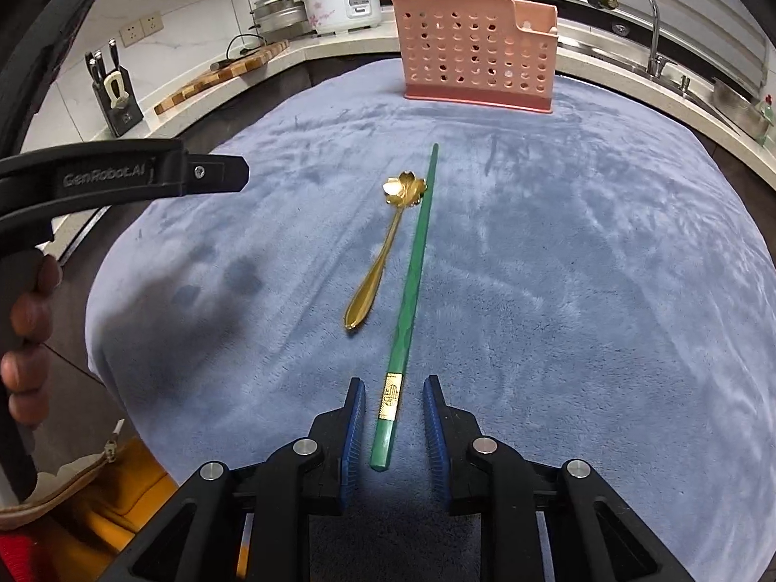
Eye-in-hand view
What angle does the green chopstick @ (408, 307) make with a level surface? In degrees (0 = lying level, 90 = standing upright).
1°
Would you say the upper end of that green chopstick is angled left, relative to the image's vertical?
nope
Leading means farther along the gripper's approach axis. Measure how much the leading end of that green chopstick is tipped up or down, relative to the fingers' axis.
42° up
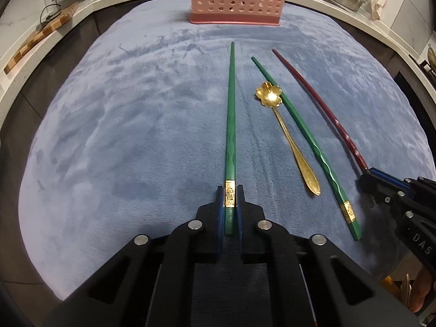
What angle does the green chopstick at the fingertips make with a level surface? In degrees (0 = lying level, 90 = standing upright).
0°
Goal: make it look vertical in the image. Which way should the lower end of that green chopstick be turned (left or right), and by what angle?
turn it 1° right
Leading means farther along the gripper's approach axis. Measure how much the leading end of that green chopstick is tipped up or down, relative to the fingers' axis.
45° up
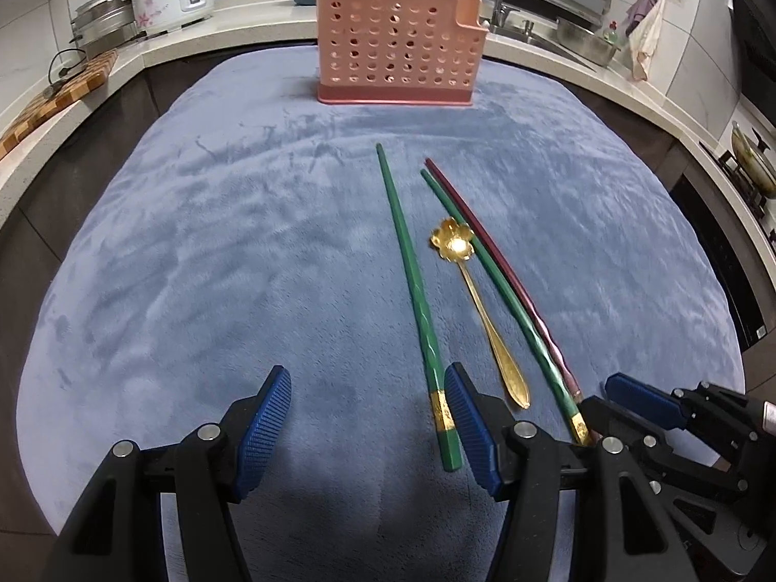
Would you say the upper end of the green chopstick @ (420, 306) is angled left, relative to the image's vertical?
yep
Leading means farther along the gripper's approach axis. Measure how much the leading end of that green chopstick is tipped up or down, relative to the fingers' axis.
43° up
